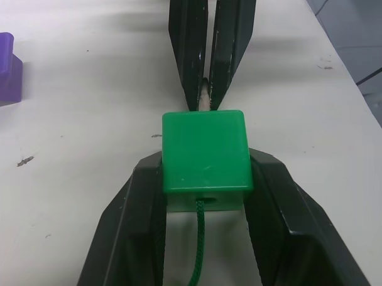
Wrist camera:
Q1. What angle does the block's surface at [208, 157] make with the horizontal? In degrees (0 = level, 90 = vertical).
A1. 4 deg

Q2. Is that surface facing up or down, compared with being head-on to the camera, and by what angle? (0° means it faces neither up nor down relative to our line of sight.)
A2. 21 deg up

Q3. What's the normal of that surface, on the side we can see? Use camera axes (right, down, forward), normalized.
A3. [-0.03, -0.42, -0.91]

